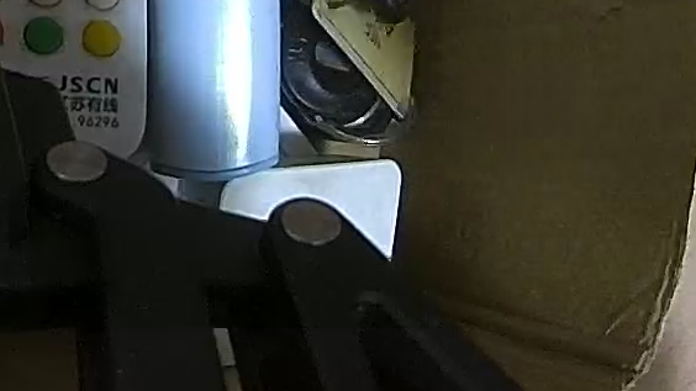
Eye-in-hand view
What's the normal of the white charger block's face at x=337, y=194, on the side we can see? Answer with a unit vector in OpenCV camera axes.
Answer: x=0.62, y=0.15, z=-0.77
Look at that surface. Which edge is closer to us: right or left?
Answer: Left
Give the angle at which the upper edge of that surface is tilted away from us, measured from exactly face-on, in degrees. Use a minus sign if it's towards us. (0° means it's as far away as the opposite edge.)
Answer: -11
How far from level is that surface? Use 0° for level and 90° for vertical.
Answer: 5°
